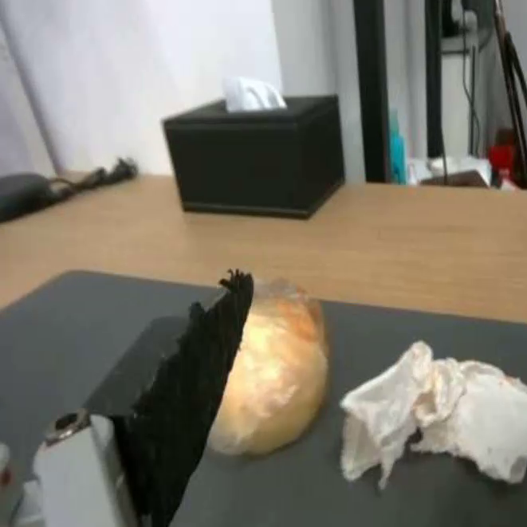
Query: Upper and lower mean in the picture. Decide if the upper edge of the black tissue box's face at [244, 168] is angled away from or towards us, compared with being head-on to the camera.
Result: Towards.
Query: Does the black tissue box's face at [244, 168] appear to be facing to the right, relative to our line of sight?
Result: No.
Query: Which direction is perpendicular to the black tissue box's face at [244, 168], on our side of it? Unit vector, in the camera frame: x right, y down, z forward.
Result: [-0.51, 0.44, -0.73]
